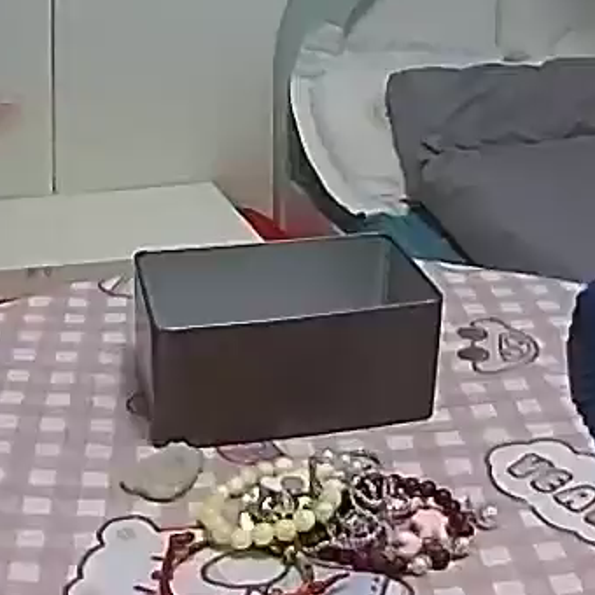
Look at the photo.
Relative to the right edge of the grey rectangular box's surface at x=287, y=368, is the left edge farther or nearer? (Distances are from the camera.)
nearer

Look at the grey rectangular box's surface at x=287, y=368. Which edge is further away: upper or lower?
the lower edge

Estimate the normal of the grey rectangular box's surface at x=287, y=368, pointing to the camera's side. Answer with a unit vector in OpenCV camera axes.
[0.24, 0.42, -0.88]

